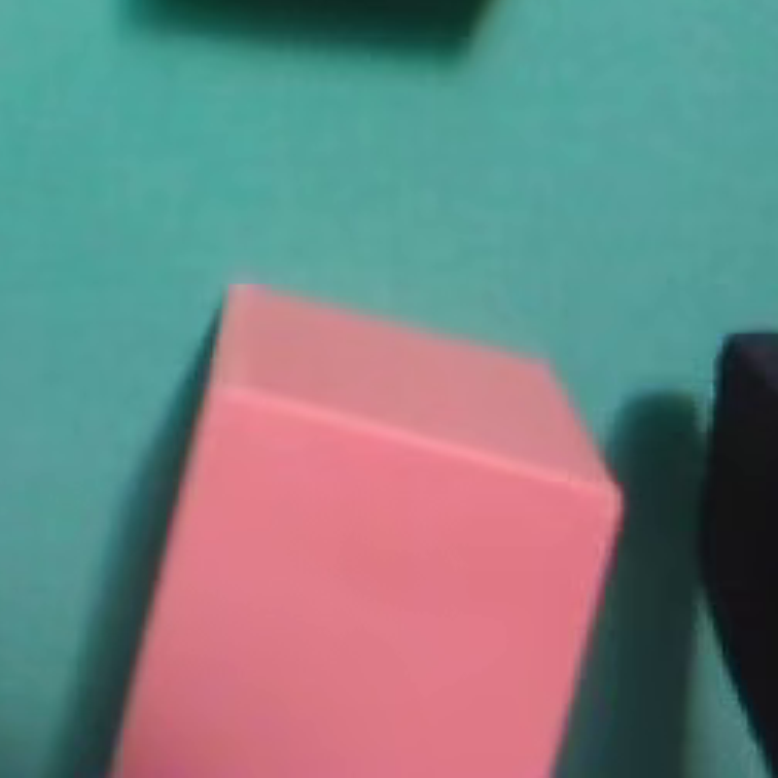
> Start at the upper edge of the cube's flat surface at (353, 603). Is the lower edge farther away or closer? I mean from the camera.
farther away
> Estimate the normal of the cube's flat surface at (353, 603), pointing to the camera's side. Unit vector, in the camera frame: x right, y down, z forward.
x=0.01, y=0.26, z=-0.97
